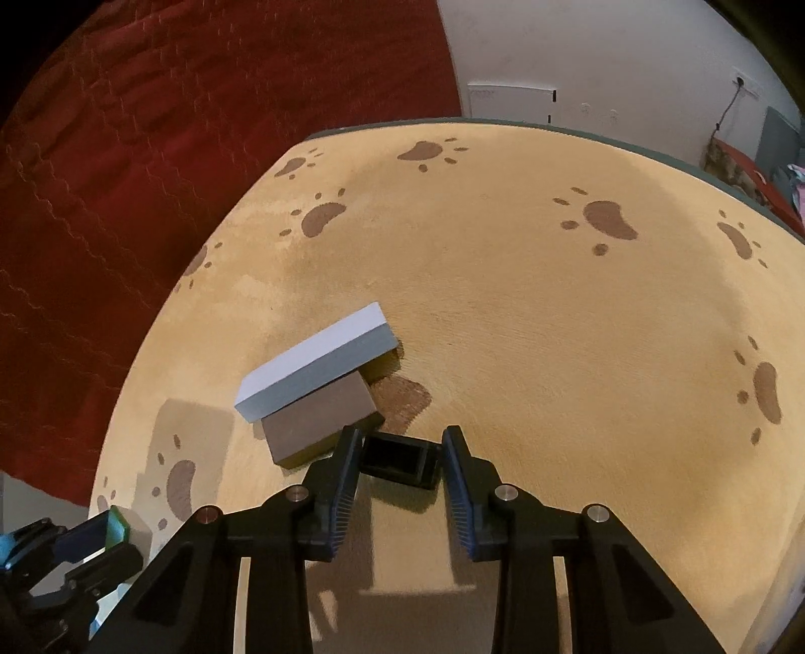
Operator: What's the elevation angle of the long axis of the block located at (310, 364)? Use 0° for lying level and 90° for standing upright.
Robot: 0°
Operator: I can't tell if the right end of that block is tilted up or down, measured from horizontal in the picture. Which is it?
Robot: Up
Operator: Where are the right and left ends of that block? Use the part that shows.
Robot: (387, 319) and (236, 409)
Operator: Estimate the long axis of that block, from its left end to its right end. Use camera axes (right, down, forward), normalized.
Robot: [0.87, -0.49, 0.04]
